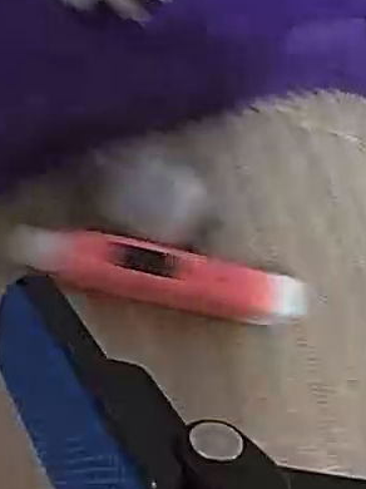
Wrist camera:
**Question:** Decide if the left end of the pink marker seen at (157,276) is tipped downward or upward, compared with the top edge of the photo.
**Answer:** up

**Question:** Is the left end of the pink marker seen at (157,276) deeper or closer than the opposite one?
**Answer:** closer

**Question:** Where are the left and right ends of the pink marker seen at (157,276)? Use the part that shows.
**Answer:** (6,242) and (306,306)

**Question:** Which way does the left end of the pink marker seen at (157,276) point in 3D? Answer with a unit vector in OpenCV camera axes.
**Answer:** (-0.87, -0.21, -0.44)

